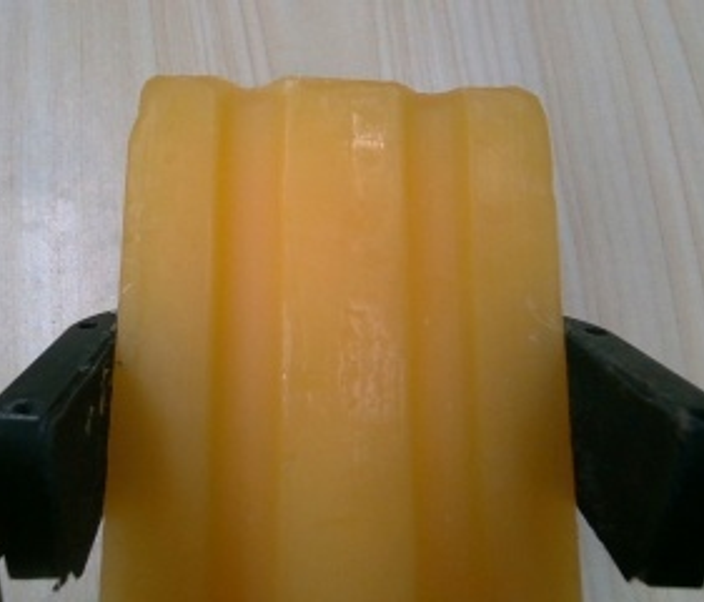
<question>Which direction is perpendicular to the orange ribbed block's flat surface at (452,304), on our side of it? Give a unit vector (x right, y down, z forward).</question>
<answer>x=0.12, y=-0.14, z=-0.98</answer>
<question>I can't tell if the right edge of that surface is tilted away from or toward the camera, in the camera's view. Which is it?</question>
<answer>Away</answer>
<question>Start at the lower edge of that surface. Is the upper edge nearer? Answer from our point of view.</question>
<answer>Nope</answer>
